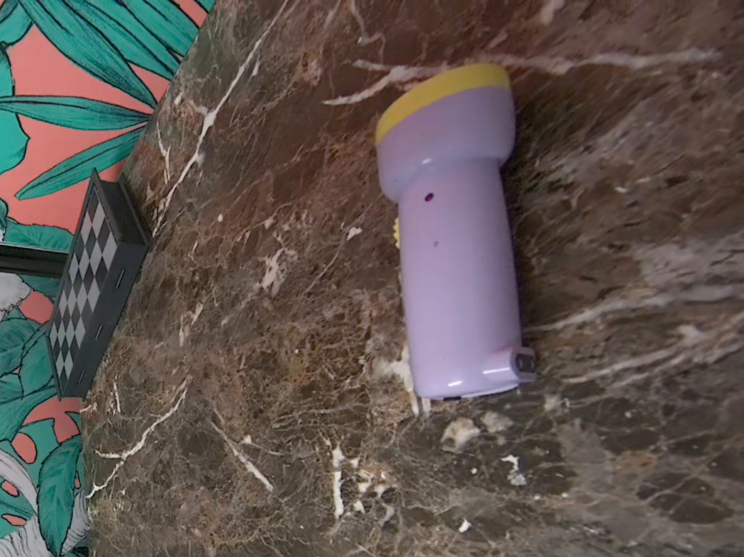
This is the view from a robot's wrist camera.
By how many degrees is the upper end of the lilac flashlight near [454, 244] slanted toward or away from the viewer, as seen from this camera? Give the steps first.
Ends: upper [436, 75]; lower [470, 396]
Axis, lower to upper (right, down, forward): [-0.16, -0.96, 0.23]
Result: Away by 15 deg
